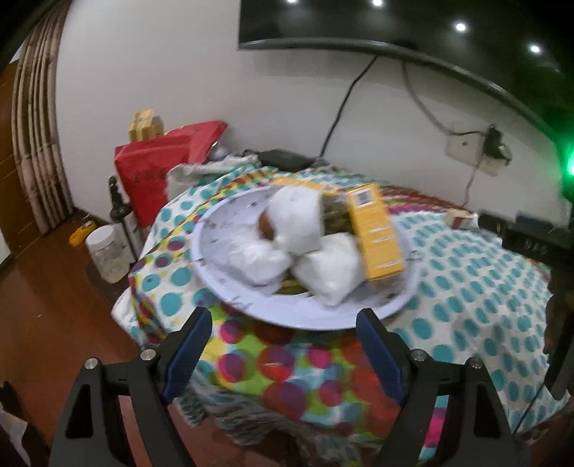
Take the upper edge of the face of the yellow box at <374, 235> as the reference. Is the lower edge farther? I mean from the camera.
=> no
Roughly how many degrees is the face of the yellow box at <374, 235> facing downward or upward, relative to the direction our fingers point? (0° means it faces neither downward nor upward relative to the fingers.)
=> up by 35 deg
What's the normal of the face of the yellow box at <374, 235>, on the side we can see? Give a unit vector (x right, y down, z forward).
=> [-0.40, -0.36, -0.84]
